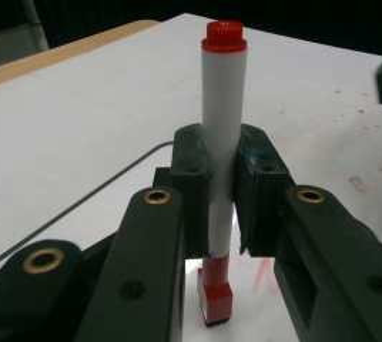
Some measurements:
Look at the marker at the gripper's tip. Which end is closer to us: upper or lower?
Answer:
The upper end
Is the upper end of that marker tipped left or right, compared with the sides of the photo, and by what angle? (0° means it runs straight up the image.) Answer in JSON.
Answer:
{"direction": "right", "degrees": 2}
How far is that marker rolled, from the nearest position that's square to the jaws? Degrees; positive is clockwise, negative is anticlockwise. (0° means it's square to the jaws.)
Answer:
0
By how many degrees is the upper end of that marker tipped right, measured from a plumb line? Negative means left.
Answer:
-1
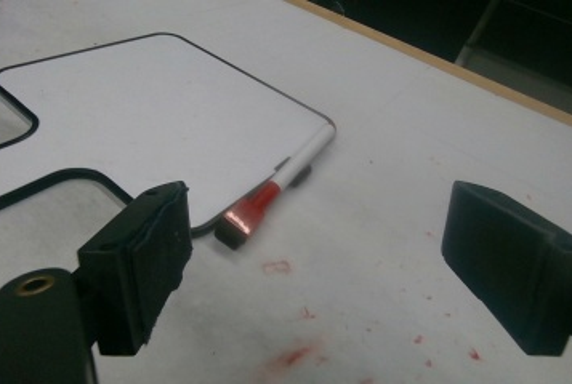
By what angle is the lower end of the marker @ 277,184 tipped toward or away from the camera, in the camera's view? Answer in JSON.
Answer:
{"direction": "toward", "degrees": 48}
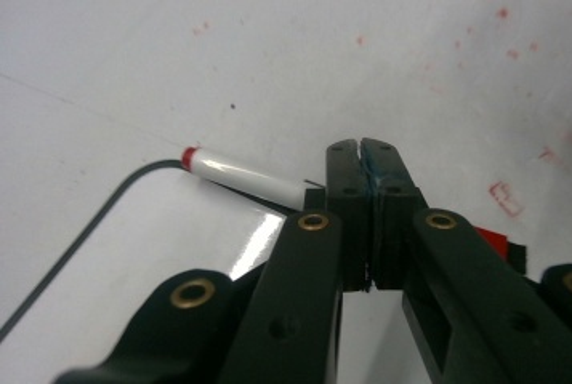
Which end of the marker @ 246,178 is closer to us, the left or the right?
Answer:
The right end
